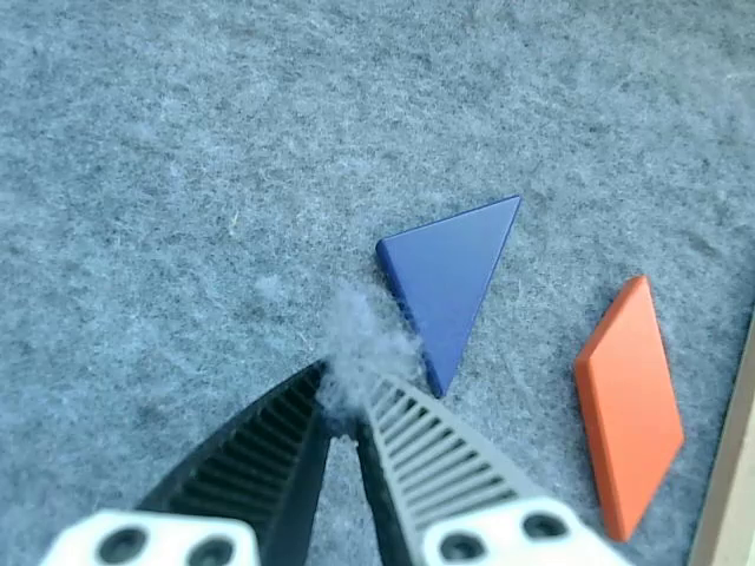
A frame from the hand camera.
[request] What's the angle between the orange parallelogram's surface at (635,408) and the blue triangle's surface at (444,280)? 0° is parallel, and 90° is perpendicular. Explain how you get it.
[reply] Normal (right, down, forward): x=0.17, y=-0.22, z=-0.96
Other normal: x=0.15, y=-0.21, z=-0.97
Result: 1°
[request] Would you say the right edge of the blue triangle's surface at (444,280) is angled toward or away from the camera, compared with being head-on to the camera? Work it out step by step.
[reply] Normal (right, down, forward): x=0.15, y=-0.21, z=-0.97
Result: Away from the camera
